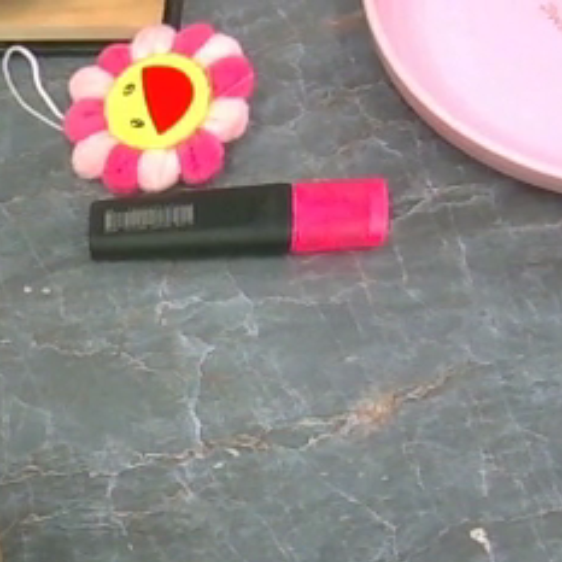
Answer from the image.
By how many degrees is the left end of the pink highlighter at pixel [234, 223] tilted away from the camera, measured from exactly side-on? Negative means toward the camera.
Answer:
-5
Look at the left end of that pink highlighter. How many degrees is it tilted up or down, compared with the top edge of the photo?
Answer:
down by 3 degrees
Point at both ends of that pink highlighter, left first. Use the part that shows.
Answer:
[90, 231] and [391, 214]
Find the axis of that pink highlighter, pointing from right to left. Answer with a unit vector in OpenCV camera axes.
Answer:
[-0.99, -0.01, -0.12]
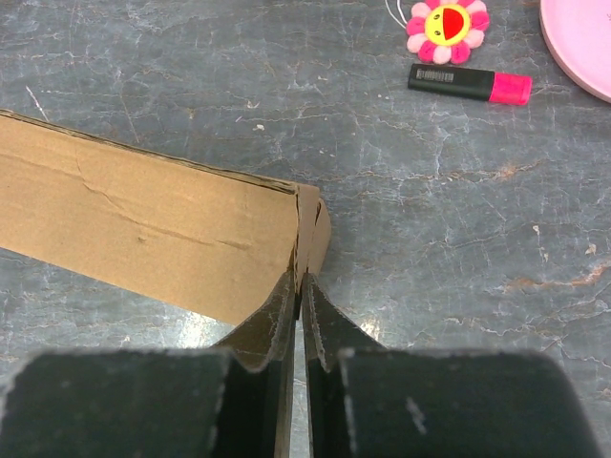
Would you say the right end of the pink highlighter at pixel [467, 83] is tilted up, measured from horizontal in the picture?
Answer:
nope
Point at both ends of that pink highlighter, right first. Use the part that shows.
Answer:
[531, 92] and [409, 75]
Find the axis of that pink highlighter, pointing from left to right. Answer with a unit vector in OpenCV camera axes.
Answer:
[0.97, 0.20, -0.16]
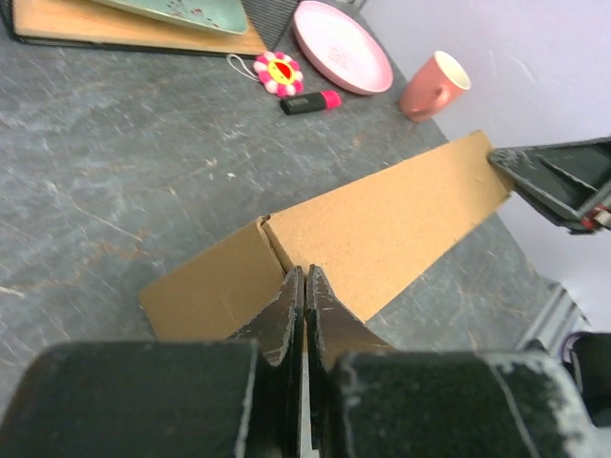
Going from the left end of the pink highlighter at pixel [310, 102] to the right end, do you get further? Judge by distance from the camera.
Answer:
yep
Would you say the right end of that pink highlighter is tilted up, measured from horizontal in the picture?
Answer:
yep
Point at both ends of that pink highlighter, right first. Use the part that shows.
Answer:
[341, 98] and [281, 107]
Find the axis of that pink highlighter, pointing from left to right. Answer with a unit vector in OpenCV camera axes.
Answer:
[0.70, -0.33, 0.63]
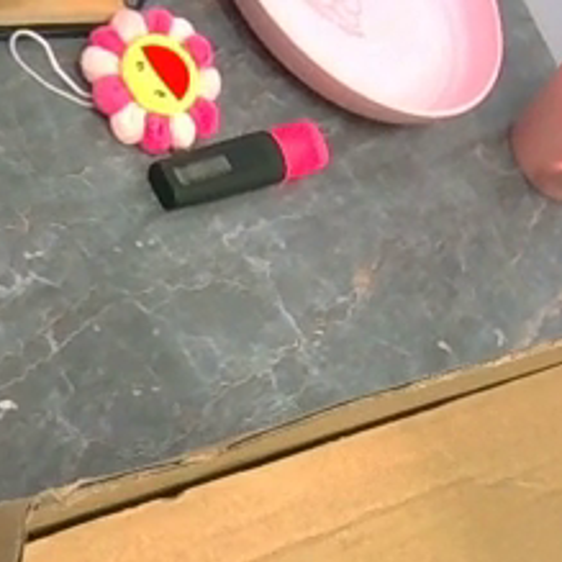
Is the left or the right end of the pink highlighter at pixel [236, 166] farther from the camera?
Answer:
the right end
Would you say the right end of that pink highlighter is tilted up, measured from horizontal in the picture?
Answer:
yep
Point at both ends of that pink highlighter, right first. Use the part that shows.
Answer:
[328, 141] and [149, 189]
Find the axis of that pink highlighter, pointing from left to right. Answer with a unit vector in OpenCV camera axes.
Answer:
[0.67, -0.20, 0.71]
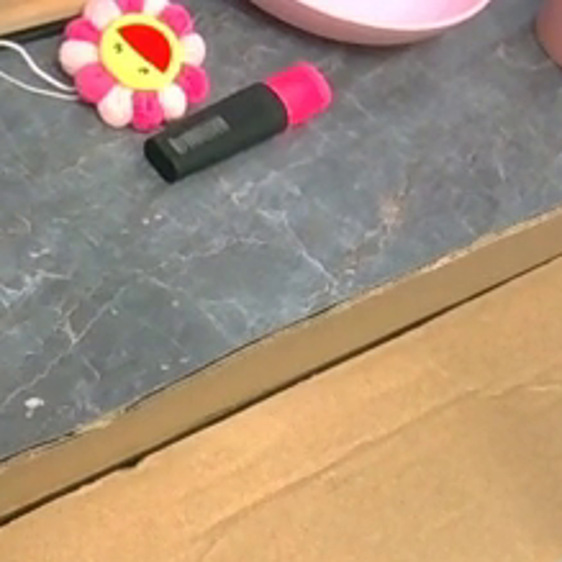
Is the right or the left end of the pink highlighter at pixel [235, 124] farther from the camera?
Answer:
the right end
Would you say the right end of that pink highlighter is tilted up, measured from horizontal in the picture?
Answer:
yep
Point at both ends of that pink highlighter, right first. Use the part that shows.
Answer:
[328, 82] and [148, 163]
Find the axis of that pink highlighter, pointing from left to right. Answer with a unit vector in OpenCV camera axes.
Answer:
[0.67, -0.33, 0.66]
